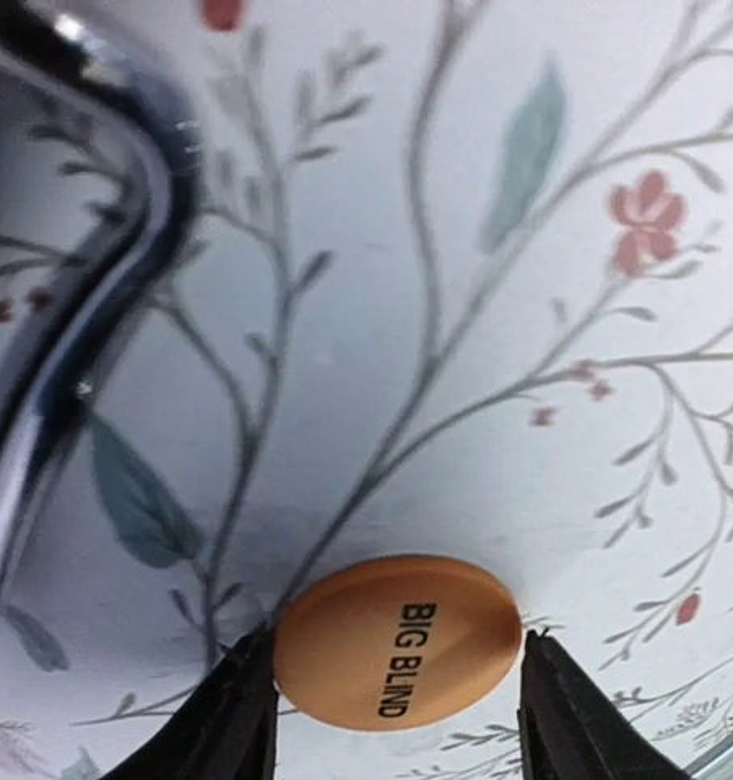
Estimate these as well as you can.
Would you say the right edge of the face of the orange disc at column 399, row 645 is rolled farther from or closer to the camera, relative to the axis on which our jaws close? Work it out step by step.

Normal (right, down, forward): [0.10, 0.32, -0.94]
Line between the fingertips: [1.00, 0.00, -0.06]
Result: farther from the camera

